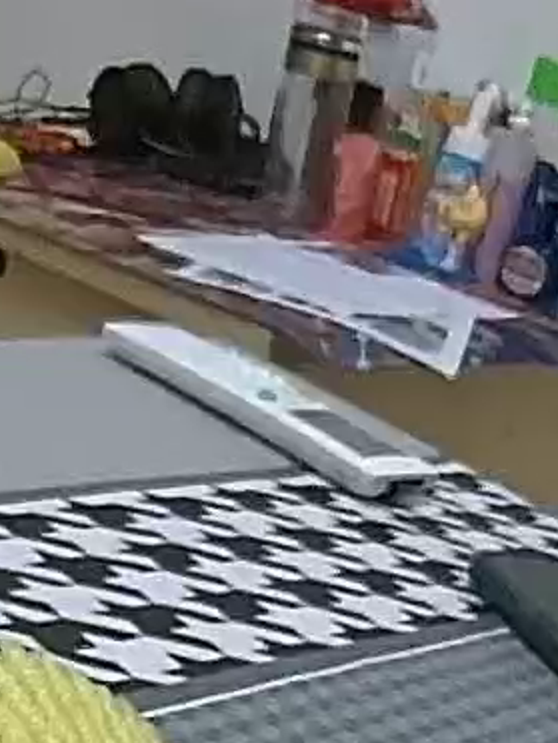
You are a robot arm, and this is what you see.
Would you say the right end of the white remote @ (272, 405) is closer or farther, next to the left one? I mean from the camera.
Closer.

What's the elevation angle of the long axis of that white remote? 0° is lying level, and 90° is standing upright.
0°.

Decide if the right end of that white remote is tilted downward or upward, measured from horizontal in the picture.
Down.

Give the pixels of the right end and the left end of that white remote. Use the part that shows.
(433, 494) and (107, 321)

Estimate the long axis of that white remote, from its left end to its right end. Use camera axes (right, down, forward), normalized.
[0.70, 0.35, -0.62]

